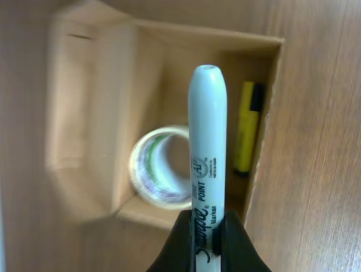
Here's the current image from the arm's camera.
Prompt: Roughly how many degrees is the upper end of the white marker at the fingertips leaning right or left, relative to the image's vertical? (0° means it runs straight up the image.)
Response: 1 degree right

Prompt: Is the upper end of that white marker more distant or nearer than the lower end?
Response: nearer

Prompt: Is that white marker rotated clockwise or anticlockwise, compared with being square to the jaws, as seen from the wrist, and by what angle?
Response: 0 degrees

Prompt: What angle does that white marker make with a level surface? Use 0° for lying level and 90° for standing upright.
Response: 4 degrees

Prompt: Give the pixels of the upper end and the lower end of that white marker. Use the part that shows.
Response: <208, 65> and <206, 271>

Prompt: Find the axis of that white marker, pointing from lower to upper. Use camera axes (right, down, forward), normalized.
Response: (-0.02, -0.97, -0.26)

